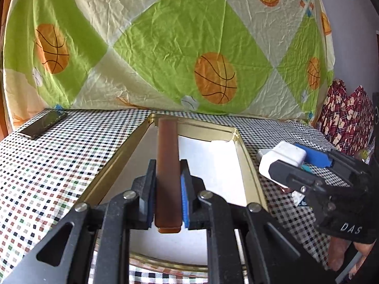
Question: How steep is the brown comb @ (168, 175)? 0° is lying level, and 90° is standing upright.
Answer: 22°

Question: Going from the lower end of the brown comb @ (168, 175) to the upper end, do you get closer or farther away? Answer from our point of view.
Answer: Farther away

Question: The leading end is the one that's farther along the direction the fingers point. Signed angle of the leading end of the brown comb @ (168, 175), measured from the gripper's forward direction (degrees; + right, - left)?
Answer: -1

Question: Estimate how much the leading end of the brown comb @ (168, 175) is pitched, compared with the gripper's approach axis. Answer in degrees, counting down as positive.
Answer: -31

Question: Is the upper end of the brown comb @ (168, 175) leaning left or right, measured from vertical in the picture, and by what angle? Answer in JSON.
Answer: {"direction": "left", "degrees": 1}

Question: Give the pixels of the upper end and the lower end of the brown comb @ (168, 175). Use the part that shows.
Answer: (167, 116) and (169, 233)

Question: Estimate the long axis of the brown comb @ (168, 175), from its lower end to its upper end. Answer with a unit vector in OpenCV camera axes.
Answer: (-0.10, -0.80, 0.59)

